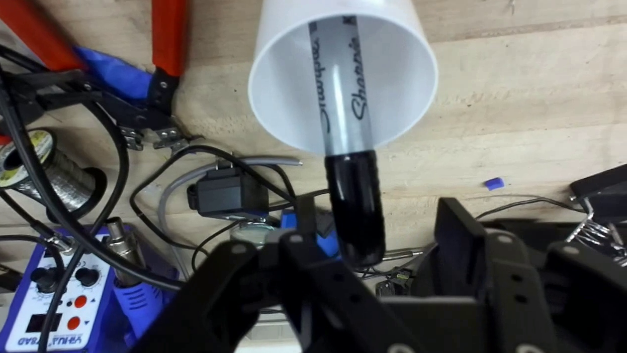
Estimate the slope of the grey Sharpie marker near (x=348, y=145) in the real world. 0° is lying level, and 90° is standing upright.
37°
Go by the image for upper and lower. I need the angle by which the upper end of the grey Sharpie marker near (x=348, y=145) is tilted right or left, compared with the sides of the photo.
8° left
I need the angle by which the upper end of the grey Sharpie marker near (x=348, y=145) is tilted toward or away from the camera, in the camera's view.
17° toward
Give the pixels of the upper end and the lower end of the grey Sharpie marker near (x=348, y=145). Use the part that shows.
(x=330, y=17) and (x=365, y=266)
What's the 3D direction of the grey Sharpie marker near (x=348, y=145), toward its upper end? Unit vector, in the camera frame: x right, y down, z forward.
x=-0.17, y=-0.93, z=-0.32
